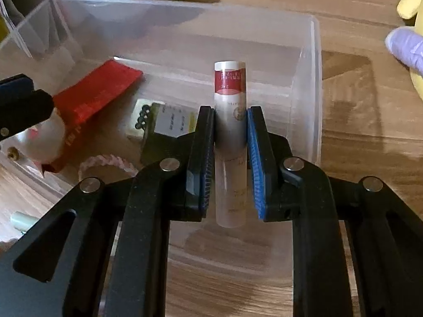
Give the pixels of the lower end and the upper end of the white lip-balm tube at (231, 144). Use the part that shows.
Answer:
(232, 227) and (229, 61)
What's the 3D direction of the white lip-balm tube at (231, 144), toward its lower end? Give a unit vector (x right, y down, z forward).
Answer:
(0.02, 0.97, 0.26)
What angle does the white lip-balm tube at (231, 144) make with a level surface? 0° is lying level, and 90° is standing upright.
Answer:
38 deg.
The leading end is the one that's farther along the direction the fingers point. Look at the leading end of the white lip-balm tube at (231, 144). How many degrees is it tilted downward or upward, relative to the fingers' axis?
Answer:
Upward by 67 deg.
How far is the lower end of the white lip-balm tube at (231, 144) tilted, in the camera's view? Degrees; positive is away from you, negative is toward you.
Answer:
14
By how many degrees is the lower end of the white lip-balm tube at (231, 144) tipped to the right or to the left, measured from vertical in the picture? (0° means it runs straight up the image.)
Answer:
To the right by 1 deg.
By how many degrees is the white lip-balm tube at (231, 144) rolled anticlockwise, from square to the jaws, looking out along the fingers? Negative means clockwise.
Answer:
1
